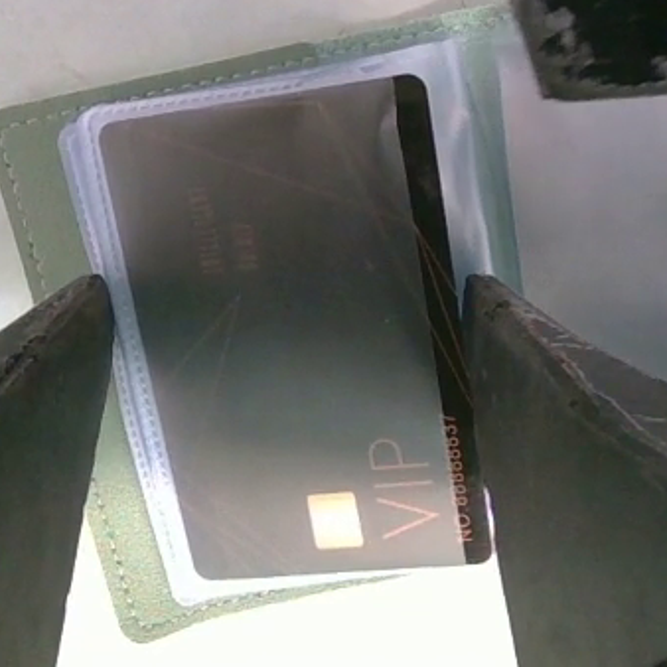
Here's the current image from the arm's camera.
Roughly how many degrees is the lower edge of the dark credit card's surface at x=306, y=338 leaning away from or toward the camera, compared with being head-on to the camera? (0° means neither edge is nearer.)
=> Away from the camera by 21 degrees
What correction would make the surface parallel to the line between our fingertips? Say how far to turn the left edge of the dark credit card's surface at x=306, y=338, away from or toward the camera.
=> Turn it toward the camera by 5 degrees
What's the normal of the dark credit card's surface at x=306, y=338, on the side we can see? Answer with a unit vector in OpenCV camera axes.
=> x=-0.04, y=0.34, z=-0.94
